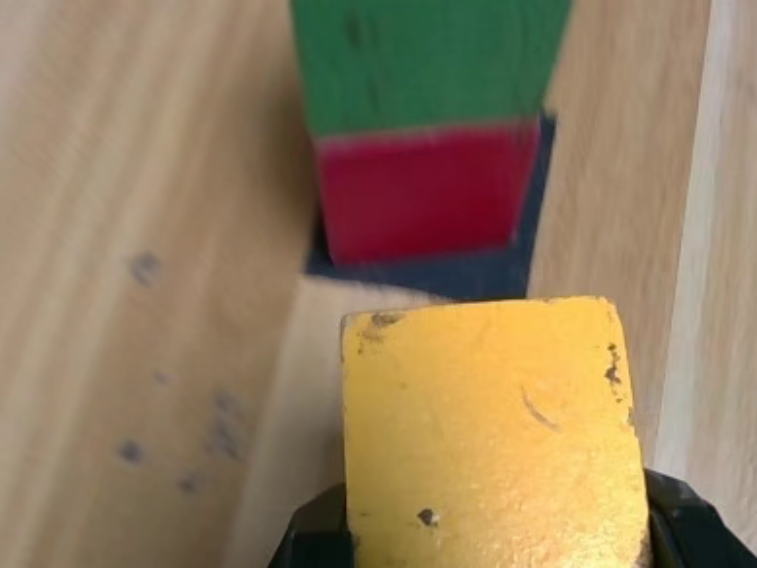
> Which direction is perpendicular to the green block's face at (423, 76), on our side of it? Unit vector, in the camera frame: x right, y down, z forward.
[0.05, 0.83, -0.55]
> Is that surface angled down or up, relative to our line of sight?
down
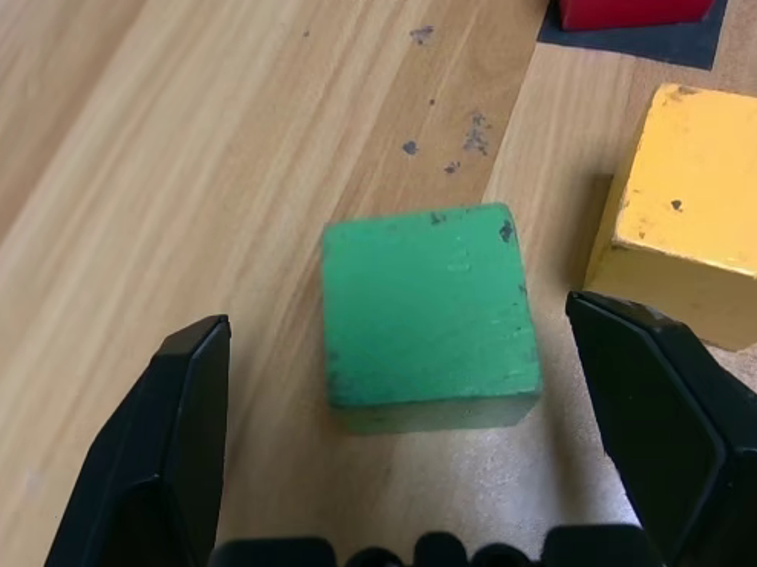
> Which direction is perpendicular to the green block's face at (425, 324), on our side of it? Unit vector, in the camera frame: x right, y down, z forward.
[-0.10, -0.30, -0.95]
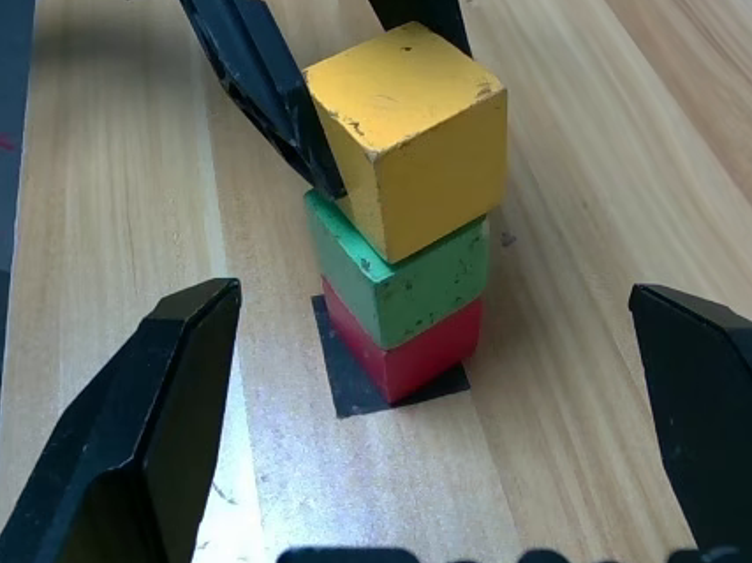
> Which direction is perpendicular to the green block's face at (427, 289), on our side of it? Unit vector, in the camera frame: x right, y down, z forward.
[0.53, 0.65, -0.55]
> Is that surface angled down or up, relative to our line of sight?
down
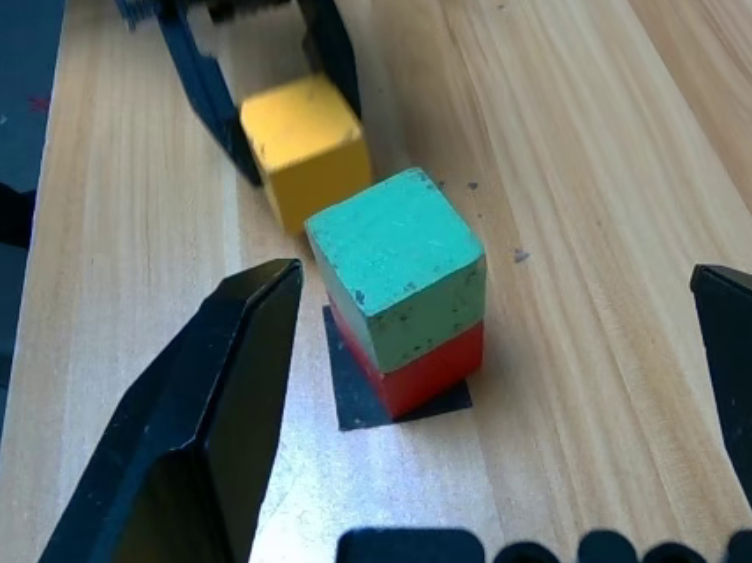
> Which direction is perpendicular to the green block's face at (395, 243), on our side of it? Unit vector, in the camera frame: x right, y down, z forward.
[-0.13, -0.57, -0.81]
